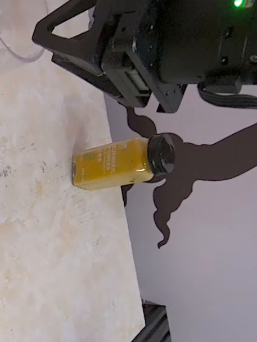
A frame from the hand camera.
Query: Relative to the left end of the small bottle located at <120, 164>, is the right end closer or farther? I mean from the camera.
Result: closer
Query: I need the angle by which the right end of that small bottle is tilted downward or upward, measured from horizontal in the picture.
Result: up by 11°
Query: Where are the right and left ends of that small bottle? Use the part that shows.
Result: <176, 153> and <71, 174>
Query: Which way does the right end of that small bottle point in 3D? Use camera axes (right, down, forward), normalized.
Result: [0.94, -0.14, -0.33]
